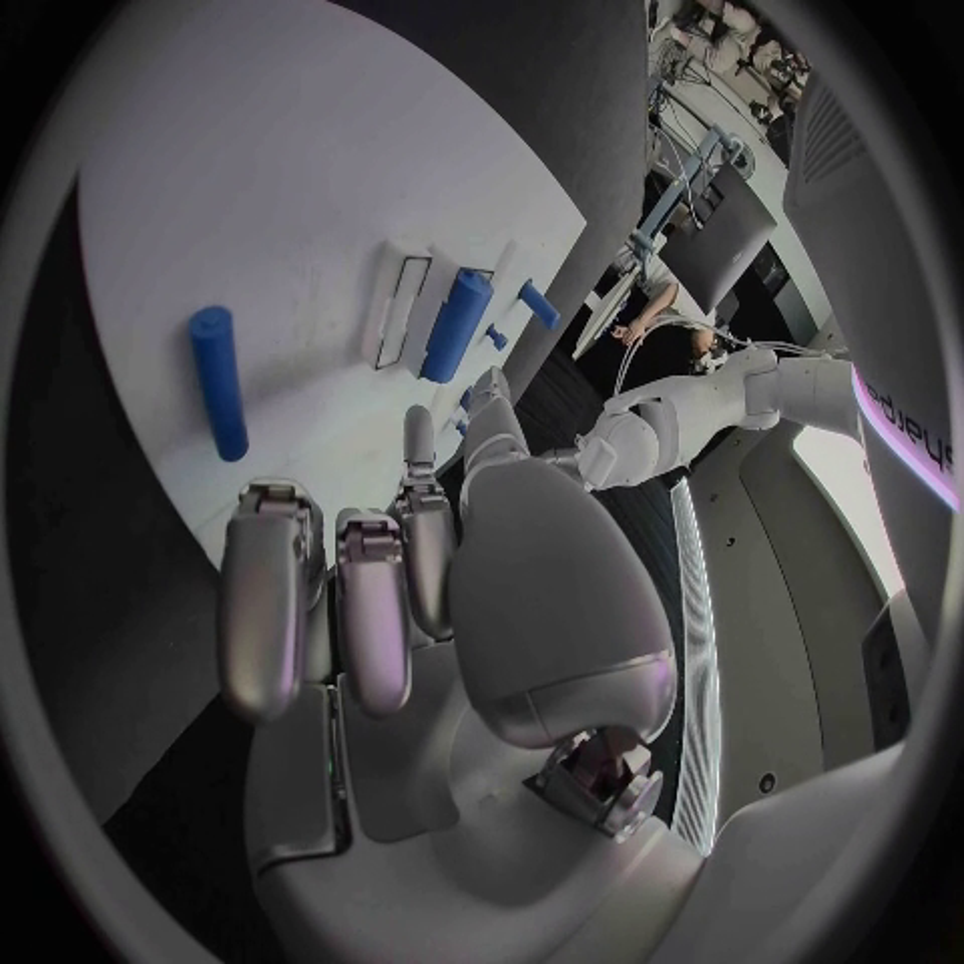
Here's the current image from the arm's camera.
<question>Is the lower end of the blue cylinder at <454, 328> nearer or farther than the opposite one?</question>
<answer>Farther</answer>
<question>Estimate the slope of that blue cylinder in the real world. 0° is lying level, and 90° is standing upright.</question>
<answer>1°</answer>
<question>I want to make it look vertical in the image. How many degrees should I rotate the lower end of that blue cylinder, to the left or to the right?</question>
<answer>Turn it right by 25°</answer>
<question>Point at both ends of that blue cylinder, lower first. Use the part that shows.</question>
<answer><431, 382> and <480, 274></answer>
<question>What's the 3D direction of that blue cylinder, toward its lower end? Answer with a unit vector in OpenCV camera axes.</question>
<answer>(-0.50, 0.54, 0.68)</answer>
